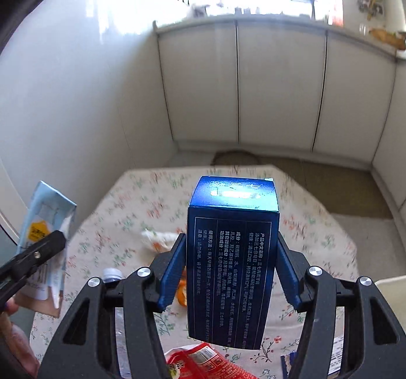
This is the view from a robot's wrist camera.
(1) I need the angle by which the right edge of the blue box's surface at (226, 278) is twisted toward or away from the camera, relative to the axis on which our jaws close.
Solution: Toward the camera by 4°
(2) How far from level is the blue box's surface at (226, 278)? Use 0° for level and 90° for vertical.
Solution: 43°
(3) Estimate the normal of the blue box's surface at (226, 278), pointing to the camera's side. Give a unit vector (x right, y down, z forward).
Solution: [-0.22, -0.07, -0.97]
